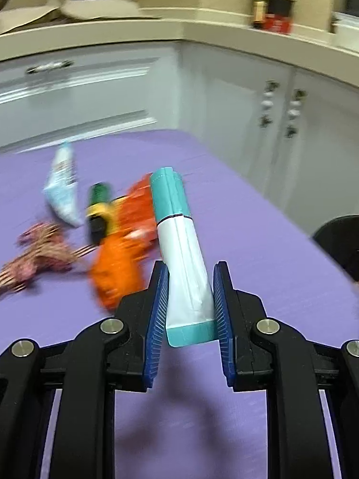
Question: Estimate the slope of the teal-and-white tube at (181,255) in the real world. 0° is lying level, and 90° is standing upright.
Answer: 15°

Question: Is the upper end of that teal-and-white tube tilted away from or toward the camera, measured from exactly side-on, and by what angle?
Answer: 29° away

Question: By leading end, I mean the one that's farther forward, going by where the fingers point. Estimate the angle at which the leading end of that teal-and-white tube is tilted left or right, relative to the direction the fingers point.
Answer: 15° left

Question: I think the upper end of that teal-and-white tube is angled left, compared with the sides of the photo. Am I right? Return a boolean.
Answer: true

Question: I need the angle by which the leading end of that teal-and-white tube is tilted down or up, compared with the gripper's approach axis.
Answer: 37° up

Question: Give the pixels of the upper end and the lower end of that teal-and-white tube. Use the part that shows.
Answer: (163,167) and (201,342)

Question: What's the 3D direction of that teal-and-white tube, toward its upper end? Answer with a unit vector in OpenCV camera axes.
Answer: x=-0.18, y=-0.85, z=0.49

